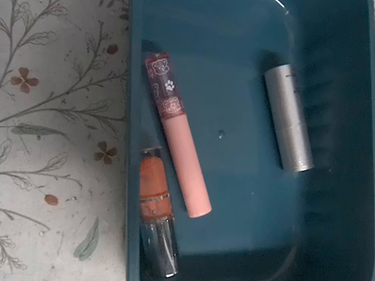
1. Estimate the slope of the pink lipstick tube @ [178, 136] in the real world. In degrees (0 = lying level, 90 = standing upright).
1°
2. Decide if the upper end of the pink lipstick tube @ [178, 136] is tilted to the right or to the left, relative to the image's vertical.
left
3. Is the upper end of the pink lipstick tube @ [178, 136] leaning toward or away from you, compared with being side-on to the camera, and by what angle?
1° toward
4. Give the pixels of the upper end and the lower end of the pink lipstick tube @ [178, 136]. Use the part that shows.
[154, 53] and [201, 216]
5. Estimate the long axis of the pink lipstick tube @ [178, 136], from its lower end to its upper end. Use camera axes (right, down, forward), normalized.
[-0.29, -0.96, -0.04]
